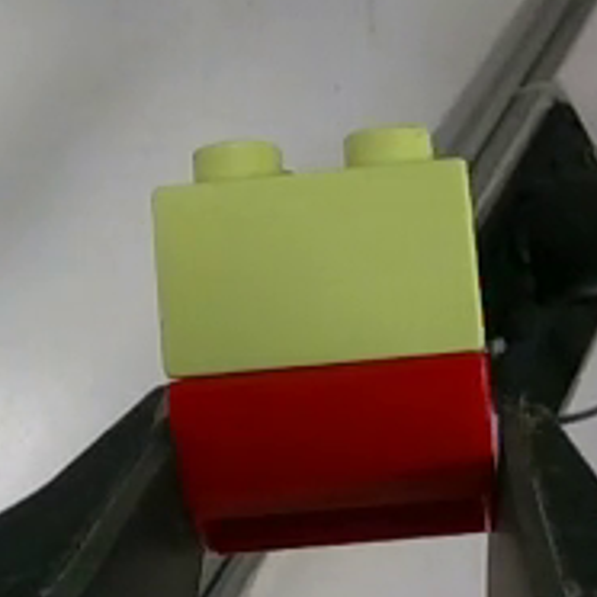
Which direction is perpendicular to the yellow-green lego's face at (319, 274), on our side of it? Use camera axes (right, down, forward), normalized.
(-0.12, -0.03, -0.99)
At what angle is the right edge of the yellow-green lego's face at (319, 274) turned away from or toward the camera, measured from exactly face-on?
toward the camera by 6°
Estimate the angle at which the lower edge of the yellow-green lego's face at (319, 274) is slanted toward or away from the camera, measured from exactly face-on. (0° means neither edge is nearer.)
toward the camera by 3°
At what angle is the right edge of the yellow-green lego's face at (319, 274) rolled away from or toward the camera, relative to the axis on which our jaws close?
toward the camera by 3°
